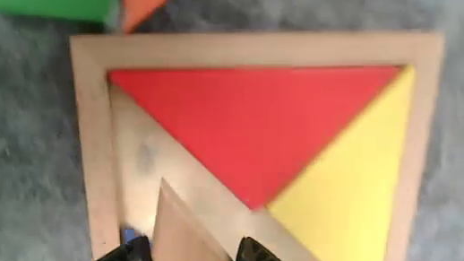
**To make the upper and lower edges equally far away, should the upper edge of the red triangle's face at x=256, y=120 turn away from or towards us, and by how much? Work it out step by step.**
Normal (right, down, forward): x=0.25, y=0.19, z=-0.95
Result: Turn it 10° away from us.

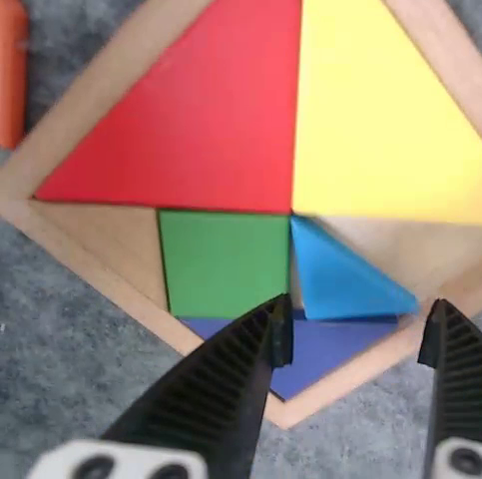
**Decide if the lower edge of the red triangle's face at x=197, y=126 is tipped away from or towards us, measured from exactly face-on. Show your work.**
Normal (right, down, forward): x=-0.19, y=0.44, z=-0.88
Result: Away from us.

